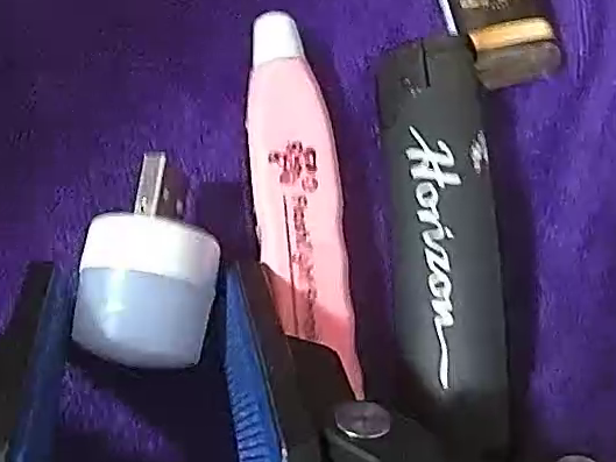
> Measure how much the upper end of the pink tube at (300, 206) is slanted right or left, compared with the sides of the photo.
left by 7 degrees
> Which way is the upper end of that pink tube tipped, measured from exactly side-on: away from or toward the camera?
away
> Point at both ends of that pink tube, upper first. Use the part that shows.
(272, 12) and (321, 400)
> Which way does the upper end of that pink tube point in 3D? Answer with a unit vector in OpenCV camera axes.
x=-0.13, y=-0.95, z=0.29
